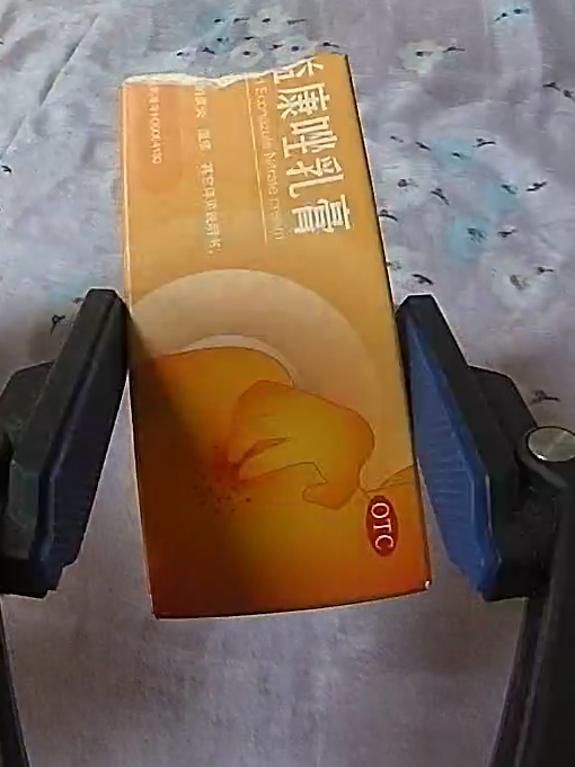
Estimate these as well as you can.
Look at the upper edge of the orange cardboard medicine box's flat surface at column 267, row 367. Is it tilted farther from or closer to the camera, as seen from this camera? farther from the camera
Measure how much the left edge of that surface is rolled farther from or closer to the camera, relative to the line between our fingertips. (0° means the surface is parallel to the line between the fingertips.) farther from the camera by 5°
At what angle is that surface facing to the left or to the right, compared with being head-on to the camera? to the left by 4°
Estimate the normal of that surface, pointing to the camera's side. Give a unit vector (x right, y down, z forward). x=-0.04, y=-0.13, z=-0.99
